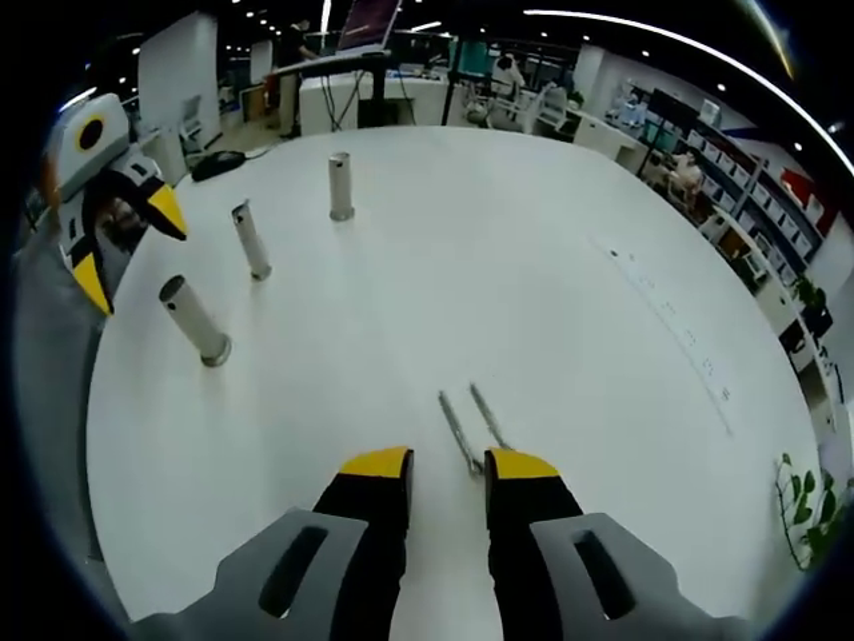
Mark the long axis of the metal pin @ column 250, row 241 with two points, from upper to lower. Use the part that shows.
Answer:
column 237, row 204 and column 265, row 278
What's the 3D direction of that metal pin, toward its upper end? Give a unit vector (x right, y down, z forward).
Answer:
x=0.09, y=-0.59, z=-0.80
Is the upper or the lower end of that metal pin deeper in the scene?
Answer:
The lower end.
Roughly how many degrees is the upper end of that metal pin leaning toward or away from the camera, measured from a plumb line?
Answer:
Toward the camera by 1°.
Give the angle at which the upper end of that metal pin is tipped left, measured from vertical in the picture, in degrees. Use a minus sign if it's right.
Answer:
20
